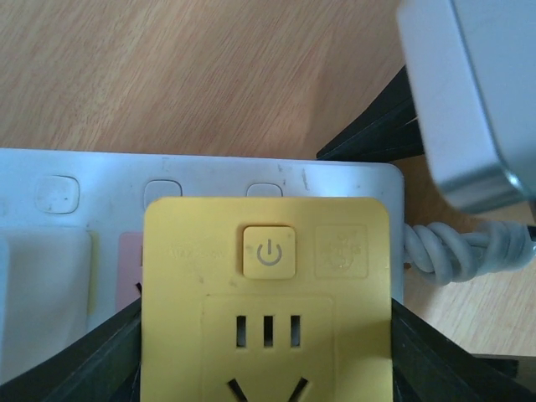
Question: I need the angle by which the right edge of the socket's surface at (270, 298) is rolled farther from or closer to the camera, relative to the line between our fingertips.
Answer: 3° farther.

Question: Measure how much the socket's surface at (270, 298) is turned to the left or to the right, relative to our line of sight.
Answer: 4° right.

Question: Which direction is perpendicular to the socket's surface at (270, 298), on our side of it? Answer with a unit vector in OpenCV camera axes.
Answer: (0.05, -0.11, -0.99)

